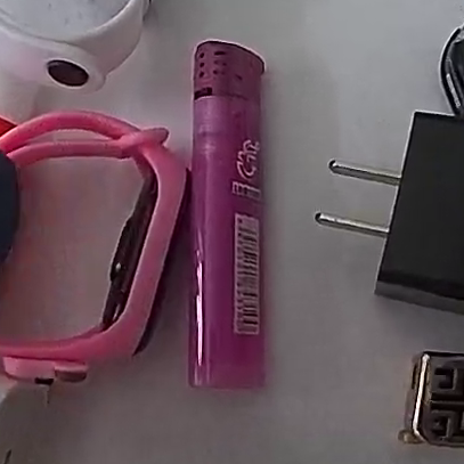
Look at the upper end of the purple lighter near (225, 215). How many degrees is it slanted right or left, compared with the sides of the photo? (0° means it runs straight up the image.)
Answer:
1° left.
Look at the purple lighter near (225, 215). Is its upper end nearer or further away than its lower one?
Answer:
Further away.
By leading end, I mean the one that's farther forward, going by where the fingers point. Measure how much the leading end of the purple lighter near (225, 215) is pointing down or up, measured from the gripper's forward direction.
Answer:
45° up.
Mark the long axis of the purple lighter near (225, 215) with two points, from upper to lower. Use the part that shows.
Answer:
(224, 41) and (228, 388)
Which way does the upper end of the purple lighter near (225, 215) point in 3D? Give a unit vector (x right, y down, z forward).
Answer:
x=-0.01, y=-0.99, z=0.16
